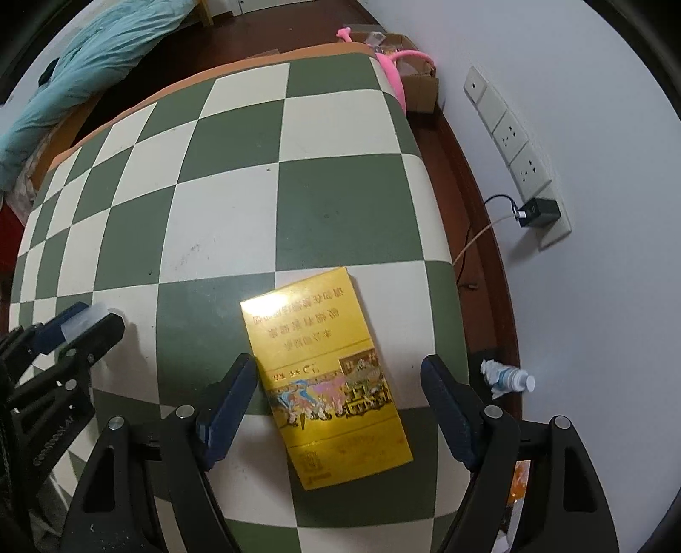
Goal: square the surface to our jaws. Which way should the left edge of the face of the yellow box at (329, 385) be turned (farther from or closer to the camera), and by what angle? Turn it closer to the camera by 2 degrees
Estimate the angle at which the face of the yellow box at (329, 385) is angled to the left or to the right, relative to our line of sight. Left by 4 degrees
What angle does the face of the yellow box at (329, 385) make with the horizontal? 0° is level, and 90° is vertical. 1 degree
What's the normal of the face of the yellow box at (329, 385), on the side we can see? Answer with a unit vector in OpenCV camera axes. x=-0.03, y=-0.28, z=-0.96
